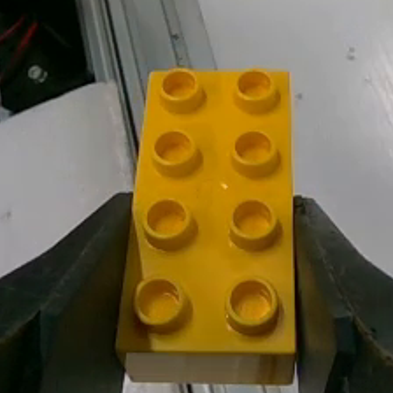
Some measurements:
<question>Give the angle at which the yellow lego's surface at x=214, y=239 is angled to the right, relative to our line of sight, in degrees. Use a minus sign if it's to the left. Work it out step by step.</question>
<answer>Normal (right, down, forward): (-0.09, -0.52, -0.85)
Result: -4</answer>
